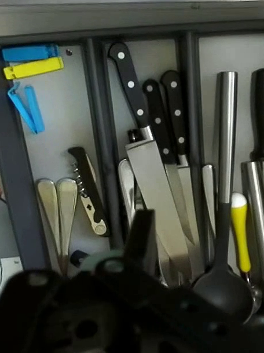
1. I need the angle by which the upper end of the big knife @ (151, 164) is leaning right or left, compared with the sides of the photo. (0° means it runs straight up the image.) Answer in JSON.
{"direction": "left", "degrees": 15}
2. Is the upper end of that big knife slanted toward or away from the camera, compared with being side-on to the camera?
toward
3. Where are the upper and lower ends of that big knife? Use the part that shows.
(117, 42) and (183, 282)
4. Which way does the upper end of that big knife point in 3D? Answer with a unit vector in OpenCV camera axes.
(-0.26, -0.90, -0.34)
